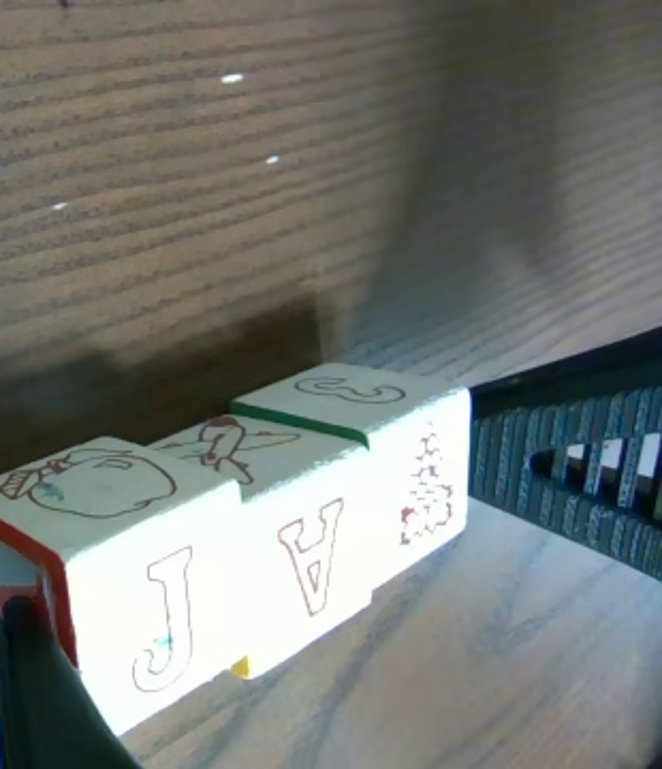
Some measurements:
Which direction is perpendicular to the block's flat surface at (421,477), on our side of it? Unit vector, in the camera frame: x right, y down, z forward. x=0.83, y=0.13, z=-0.55
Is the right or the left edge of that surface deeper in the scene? the right edge
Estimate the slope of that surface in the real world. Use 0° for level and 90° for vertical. 1 degree
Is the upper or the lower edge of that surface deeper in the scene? the lower edge
